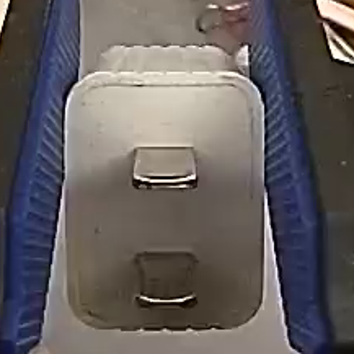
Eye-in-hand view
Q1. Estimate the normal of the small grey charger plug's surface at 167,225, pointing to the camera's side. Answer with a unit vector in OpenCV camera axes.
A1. (-0.05, 0.40, -0.92)

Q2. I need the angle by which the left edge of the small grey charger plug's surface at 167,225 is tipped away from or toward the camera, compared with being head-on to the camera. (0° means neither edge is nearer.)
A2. away by 4 degrees

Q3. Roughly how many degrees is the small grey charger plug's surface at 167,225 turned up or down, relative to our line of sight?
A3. down by 26 degrees

